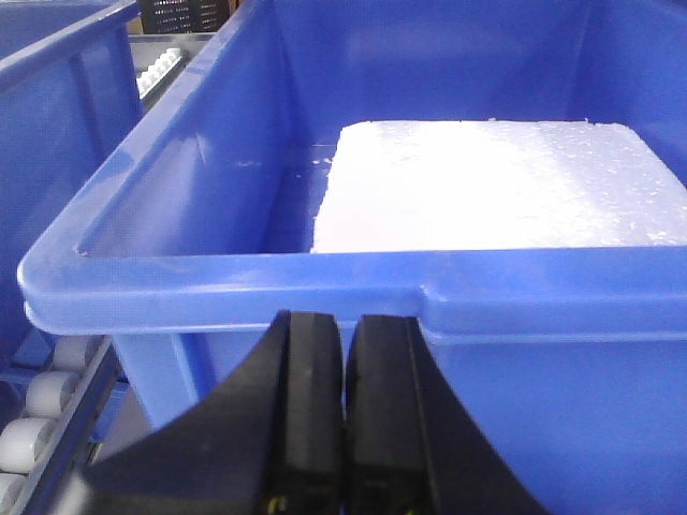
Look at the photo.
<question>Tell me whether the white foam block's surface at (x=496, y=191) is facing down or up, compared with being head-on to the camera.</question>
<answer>Up</answer>
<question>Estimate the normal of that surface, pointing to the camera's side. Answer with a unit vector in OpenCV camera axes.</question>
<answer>x=-0.01, y=-0.81, z=-0.58</answer>
